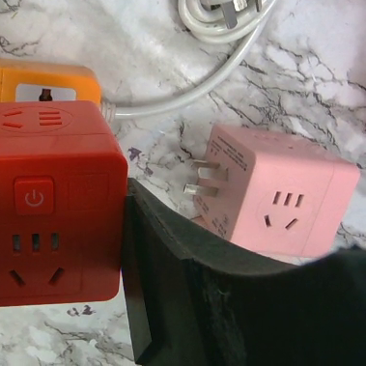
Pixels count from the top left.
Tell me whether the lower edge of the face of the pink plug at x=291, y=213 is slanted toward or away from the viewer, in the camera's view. away
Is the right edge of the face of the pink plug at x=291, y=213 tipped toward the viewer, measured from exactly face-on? no
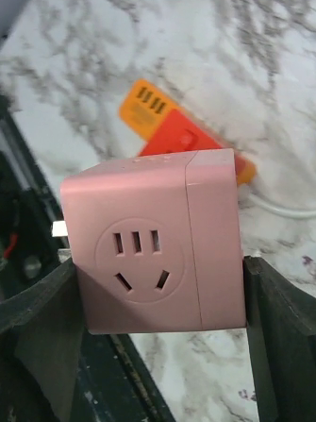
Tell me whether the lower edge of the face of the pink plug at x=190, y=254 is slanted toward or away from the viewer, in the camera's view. away
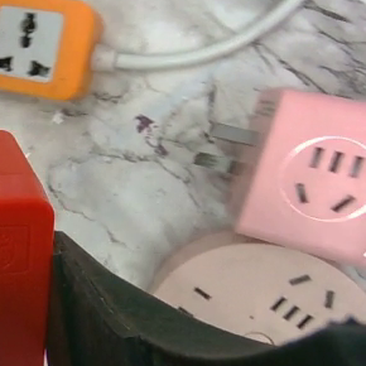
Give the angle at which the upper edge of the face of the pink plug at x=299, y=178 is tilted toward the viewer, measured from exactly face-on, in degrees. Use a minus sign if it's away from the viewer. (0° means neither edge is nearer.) 9
